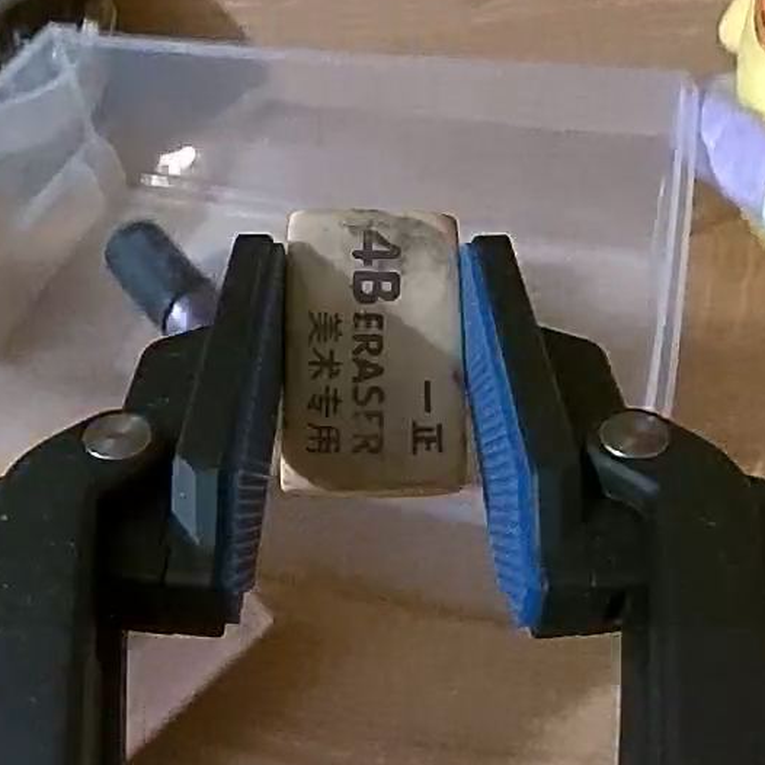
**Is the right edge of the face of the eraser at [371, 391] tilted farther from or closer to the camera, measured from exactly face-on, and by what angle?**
Closer by 1°.

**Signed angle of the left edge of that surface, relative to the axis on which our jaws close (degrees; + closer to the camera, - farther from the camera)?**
-2

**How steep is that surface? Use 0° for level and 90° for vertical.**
27°.

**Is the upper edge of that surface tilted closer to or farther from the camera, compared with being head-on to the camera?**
Farther.

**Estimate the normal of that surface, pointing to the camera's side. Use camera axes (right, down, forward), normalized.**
[0.00, -0.17, -0.99]

